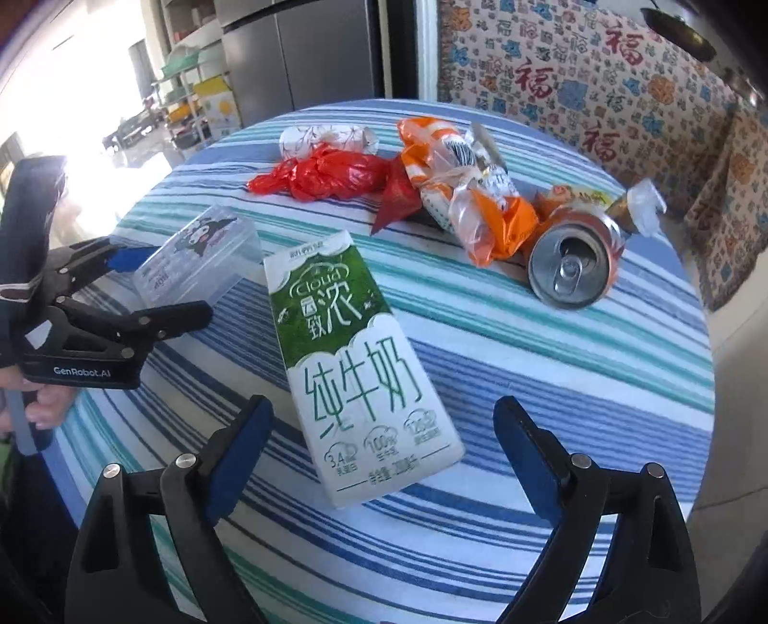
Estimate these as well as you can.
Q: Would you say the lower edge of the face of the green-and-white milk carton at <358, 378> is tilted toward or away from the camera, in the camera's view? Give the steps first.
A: Normal (right, down, forward): [-0.08, -0.52, -0.85]
Result: Toward
